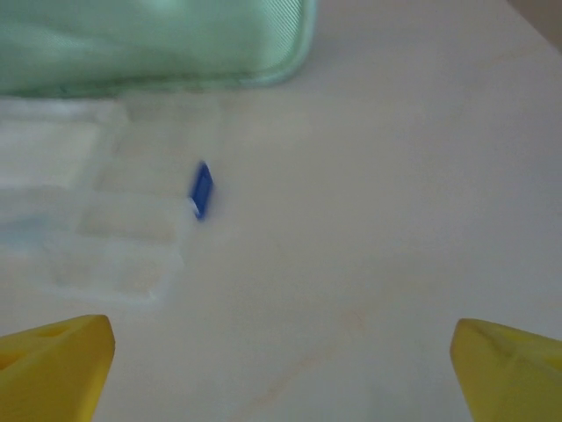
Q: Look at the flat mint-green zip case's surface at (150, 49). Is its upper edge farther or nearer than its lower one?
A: Nearer
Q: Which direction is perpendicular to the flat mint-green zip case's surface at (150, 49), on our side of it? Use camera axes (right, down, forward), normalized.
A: x=0.09, y=0.86, z=-0.51
